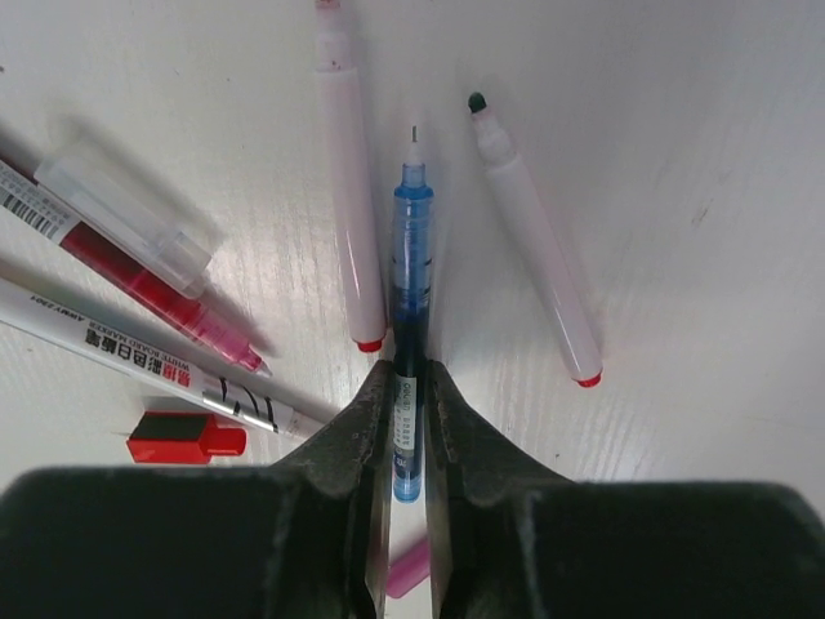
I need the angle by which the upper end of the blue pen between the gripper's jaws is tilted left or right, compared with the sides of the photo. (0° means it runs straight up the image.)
1° right
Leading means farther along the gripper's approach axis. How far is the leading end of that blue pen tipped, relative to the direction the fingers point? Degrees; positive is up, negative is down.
72
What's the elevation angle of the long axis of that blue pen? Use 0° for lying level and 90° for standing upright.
2°
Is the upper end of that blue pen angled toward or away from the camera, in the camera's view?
toward
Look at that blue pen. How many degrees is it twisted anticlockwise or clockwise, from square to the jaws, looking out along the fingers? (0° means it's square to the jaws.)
1° clockwise
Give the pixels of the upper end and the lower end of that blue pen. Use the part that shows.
<412, 126> and <408, 502>
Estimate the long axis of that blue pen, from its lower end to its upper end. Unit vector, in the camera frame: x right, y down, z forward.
[0.01, -0.84, -0.54]
